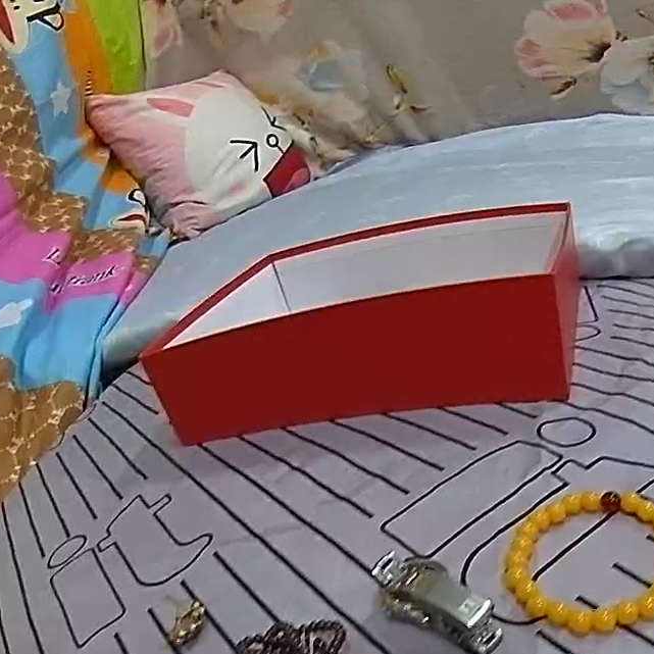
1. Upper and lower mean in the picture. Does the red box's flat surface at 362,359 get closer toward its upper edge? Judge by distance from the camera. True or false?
true
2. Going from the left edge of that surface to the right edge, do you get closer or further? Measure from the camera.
closer
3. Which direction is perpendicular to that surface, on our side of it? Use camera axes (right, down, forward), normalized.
(-0.32, 0.42, -0.85)
